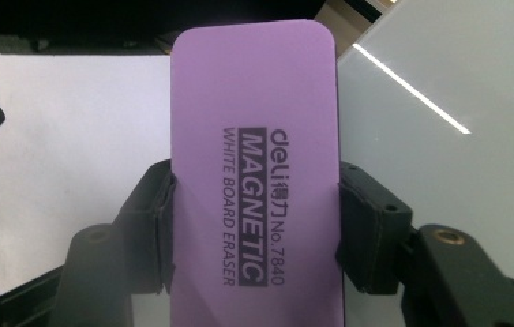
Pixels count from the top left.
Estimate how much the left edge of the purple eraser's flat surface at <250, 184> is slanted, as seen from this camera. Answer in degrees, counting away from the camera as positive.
2

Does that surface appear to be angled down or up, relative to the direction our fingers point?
up

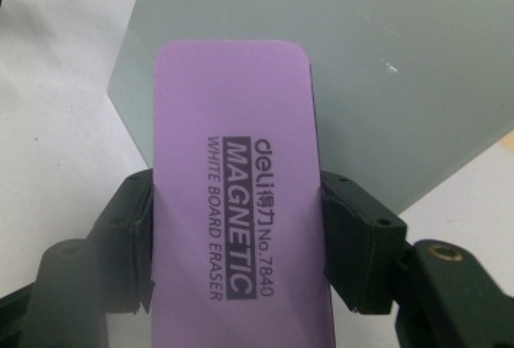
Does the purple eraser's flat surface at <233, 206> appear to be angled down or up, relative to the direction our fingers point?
up

